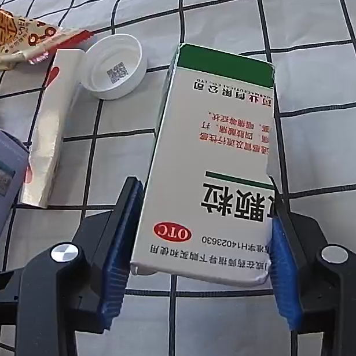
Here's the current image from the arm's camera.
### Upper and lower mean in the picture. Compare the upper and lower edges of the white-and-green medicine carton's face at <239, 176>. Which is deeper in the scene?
the upper edge

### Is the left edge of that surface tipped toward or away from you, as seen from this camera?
toward me

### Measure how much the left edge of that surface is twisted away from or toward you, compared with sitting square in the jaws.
toward me by 12 deg

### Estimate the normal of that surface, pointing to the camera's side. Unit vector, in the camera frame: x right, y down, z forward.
[0.15, -0.31, -0.94]

